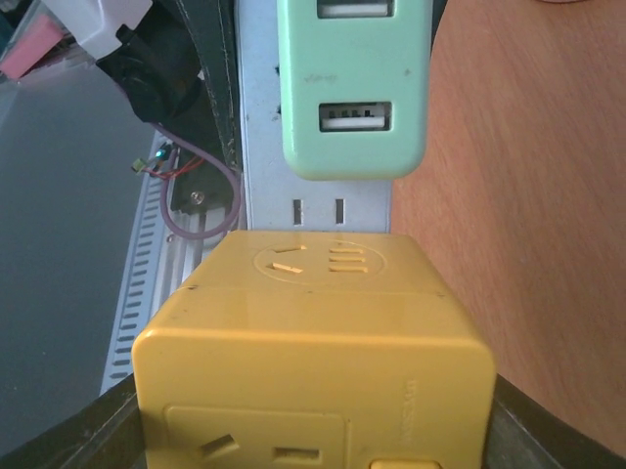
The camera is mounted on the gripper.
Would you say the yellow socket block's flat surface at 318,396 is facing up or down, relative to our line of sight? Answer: Down.
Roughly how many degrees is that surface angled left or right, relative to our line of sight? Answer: Left by 1 deg.
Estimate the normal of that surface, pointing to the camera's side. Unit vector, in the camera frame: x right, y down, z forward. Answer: [-0.03, 0.28, -0.96]
